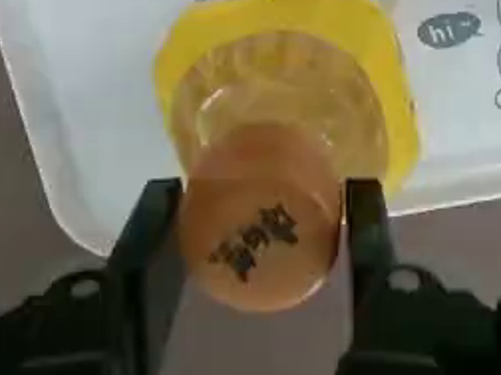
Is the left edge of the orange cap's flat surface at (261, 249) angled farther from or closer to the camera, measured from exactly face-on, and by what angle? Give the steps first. Normal (right, down, forward): (-0.09, 0.45, -0.89)
Result: Farther by 5 deg
